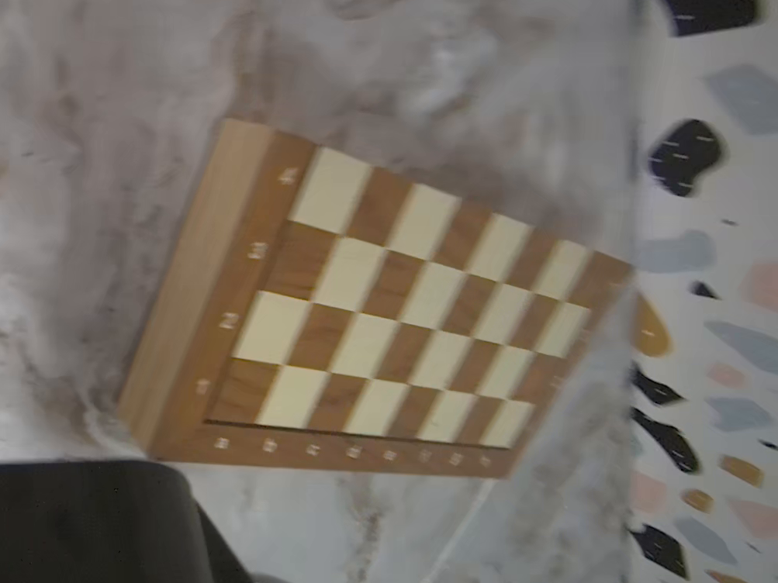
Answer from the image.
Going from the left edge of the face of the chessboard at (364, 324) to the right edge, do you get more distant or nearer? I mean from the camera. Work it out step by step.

Normal (right, down, forward): x=0.75, y=0.40, z=-0.54
Result: More distant

